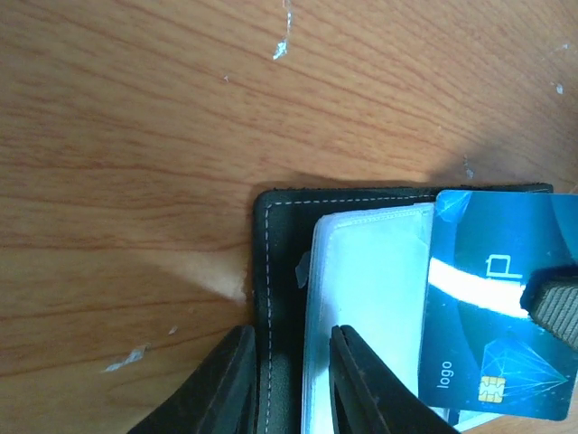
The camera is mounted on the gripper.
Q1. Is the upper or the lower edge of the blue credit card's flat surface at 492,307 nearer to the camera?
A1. upper

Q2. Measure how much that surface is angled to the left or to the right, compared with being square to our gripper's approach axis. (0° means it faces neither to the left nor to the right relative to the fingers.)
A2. 5° left

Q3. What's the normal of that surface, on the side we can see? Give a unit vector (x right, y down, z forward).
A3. x=-0.09, y=0.15, z=-0.98

